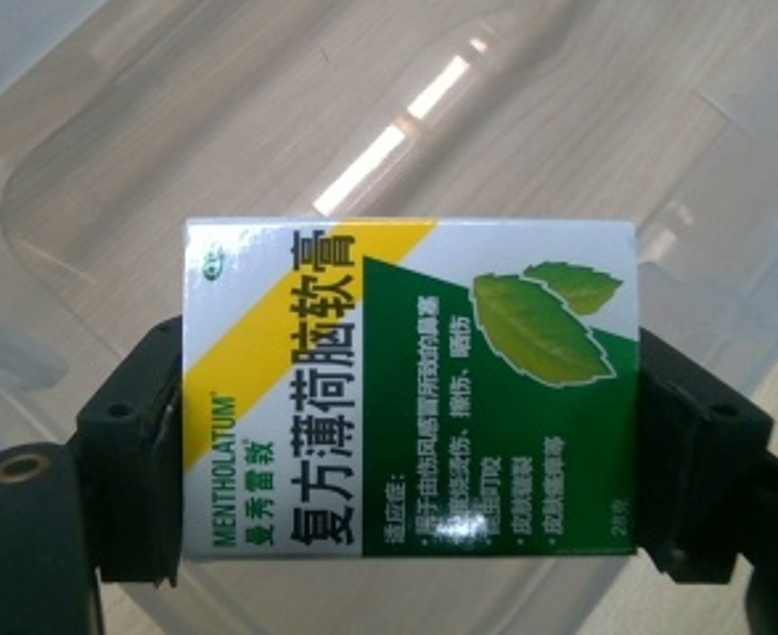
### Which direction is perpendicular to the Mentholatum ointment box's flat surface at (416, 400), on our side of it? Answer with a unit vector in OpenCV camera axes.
x=0.10, y=-0.03, z=-0.99

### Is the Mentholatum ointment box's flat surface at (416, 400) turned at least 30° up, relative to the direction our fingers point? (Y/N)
N

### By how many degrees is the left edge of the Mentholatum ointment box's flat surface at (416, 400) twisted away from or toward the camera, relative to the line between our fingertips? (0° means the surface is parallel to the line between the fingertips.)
0°

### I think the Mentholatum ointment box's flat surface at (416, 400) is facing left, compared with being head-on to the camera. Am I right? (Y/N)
N

